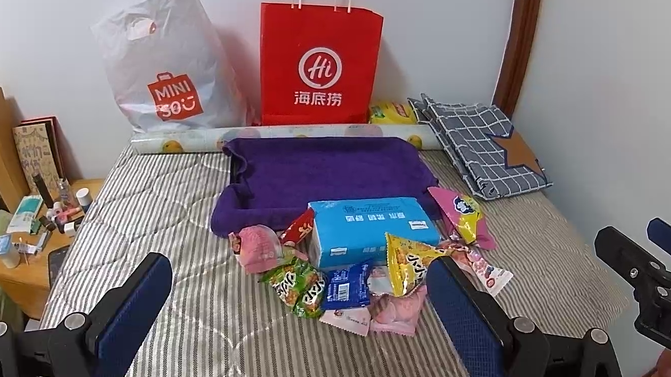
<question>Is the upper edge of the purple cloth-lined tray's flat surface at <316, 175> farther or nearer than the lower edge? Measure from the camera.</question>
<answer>farther</answer>
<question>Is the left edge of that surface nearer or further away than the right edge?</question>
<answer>nearer</answer>
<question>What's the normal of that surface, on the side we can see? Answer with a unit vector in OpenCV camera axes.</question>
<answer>x=0.13, y=-0.78, z=-0.61</answer>
